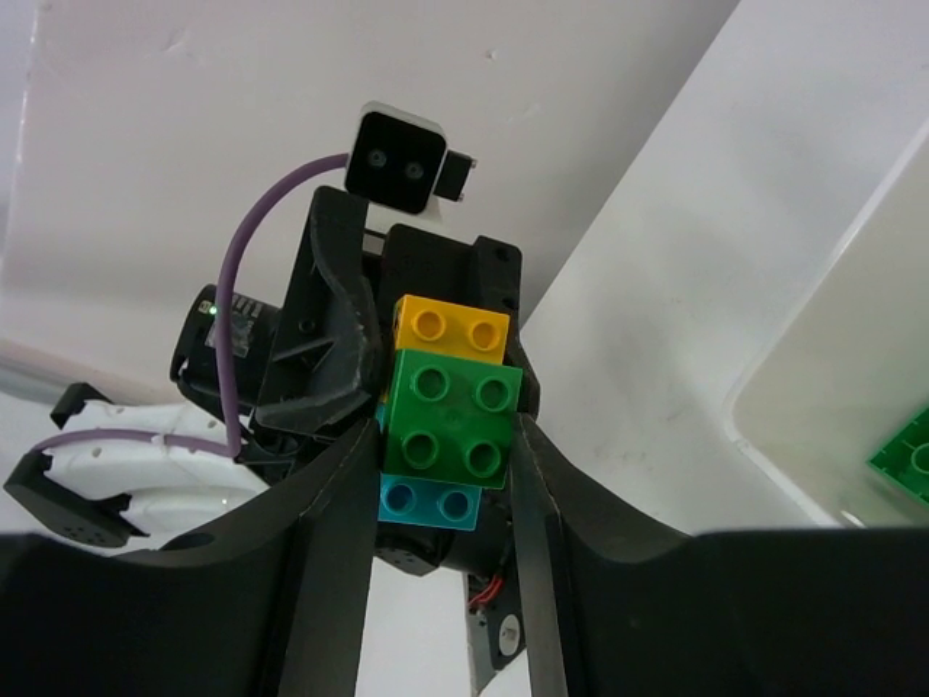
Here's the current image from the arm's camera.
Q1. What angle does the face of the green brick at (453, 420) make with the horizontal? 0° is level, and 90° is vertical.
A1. 77 degrees

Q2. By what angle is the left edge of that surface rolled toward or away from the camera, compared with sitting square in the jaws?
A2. 8 degrees toward the camera

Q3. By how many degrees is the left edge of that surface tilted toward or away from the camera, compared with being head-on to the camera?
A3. 7 degrees toward the camera

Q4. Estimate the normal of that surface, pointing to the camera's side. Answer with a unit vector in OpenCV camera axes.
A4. x=0.13, y=-0.10, z=-0.99

